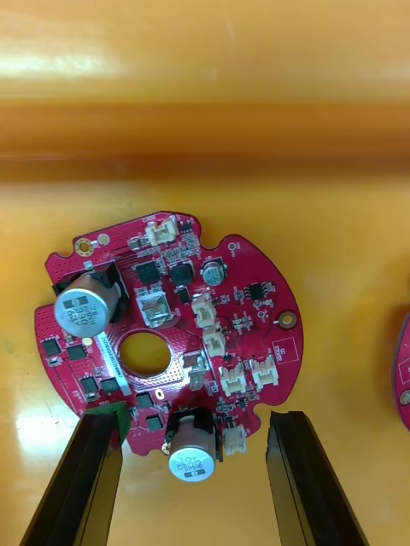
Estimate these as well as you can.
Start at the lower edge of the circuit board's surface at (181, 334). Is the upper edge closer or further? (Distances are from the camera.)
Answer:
Closer
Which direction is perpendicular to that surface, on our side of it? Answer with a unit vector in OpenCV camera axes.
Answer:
(0.03, 0.32, -0.95)
